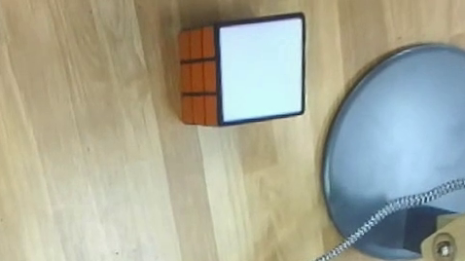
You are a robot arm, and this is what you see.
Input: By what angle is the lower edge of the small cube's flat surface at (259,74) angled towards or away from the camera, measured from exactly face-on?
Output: 0 degrees
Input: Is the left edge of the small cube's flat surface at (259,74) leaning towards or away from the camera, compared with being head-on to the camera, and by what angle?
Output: Towards by 26 degrees
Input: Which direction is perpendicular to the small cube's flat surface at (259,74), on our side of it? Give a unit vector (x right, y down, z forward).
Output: [0.40, 0.06, -0.91]
